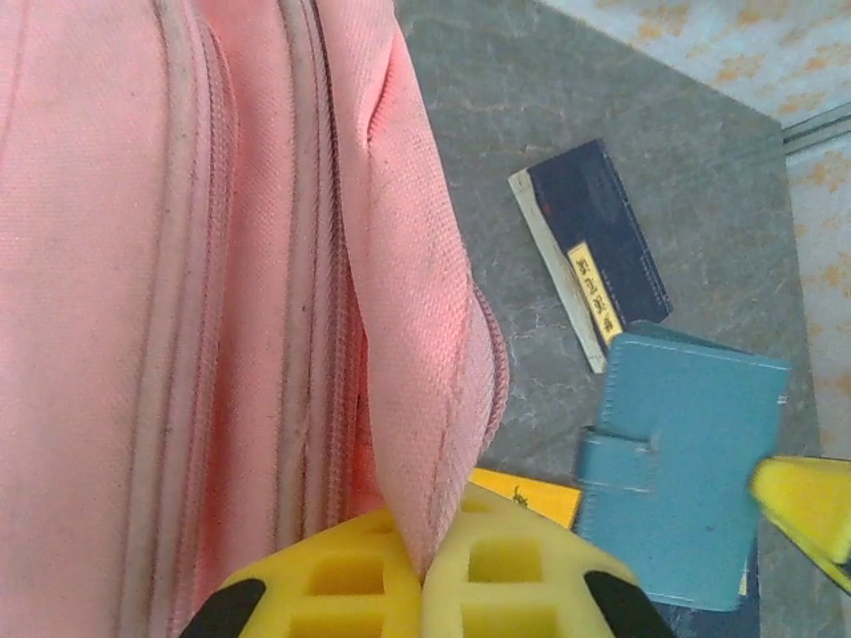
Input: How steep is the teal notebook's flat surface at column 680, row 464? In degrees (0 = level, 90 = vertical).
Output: 30°
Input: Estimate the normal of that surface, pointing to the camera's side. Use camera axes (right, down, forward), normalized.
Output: x=0.05, y=0.02, z=-1.00
